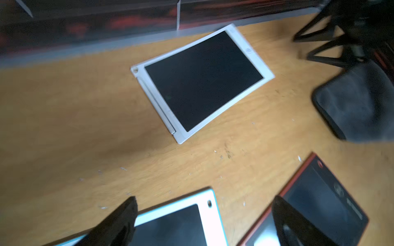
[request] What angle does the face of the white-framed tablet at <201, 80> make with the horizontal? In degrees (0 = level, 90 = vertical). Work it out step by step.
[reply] Normal (right, down, forward): [0.16, -0.32, -0.93]
Up: [0.16, -0.32, -0.93]
Result: 0°
